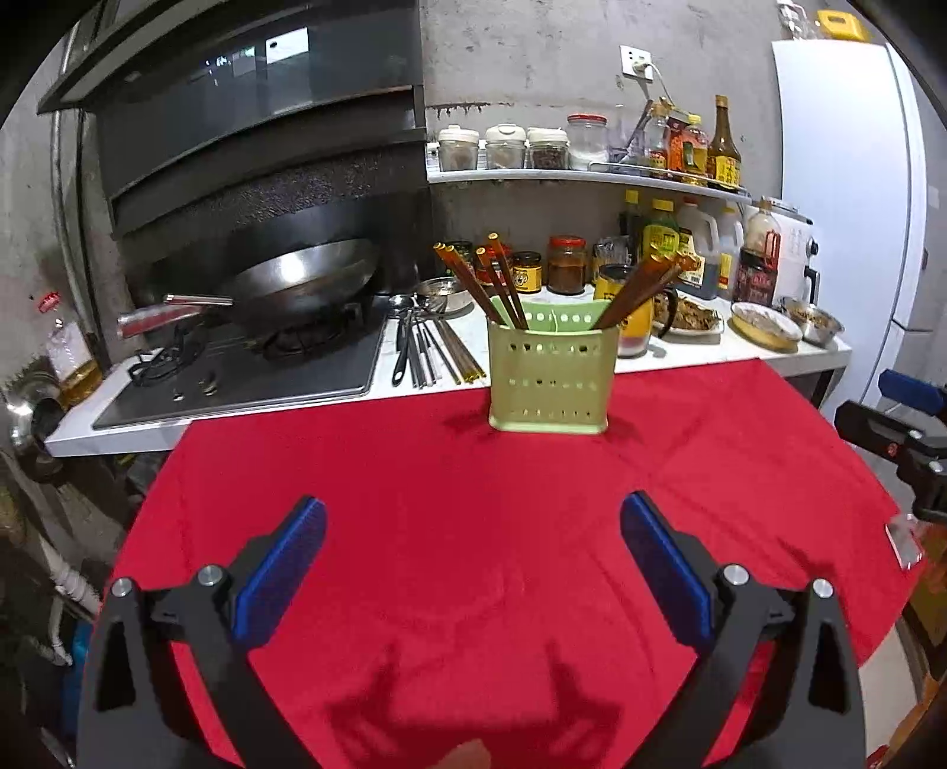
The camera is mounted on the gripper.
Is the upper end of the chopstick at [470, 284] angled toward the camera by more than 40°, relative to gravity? no
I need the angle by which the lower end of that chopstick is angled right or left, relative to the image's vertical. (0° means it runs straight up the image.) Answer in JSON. {"direction": "right", "degrees": 36}
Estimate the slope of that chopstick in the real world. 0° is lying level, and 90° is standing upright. 55°
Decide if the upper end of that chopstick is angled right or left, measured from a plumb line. left
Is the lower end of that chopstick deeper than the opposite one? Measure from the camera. yes
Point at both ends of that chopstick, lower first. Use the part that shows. [501, 326] and [439, 242]
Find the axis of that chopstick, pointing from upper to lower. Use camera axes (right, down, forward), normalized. (0.46, 0.45, 0.77)
